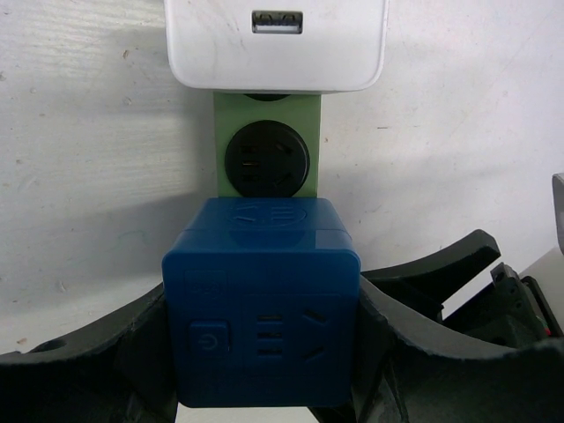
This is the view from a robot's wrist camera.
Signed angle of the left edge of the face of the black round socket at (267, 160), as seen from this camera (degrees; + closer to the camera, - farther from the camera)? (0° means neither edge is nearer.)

0

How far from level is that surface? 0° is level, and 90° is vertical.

28 deg.

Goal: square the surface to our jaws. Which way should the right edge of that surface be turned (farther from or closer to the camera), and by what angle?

Turn it closer to the camera by 3 deg.

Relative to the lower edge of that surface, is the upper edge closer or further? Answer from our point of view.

Closer.

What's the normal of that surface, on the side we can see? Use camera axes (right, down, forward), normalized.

(0.04, 0.32, -0.95)

